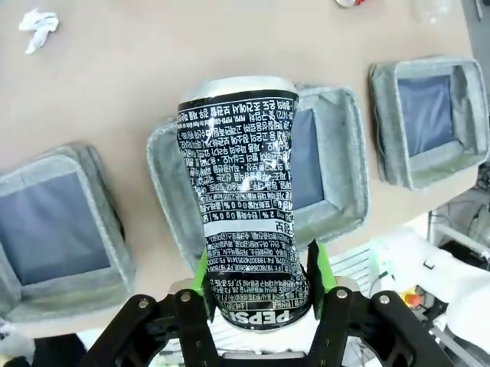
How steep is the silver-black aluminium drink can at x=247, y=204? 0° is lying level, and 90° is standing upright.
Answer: 7 degrees
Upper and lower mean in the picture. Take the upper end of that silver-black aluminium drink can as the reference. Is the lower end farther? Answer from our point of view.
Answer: Yes
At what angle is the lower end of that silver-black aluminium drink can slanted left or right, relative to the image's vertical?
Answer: 8 degrees right
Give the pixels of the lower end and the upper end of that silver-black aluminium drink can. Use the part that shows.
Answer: x=263, y=330 and x=230, y=77
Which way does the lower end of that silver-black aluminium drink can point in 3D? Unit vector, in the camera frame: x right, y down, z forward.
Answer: x=0.13, y=0.98, z=0.13
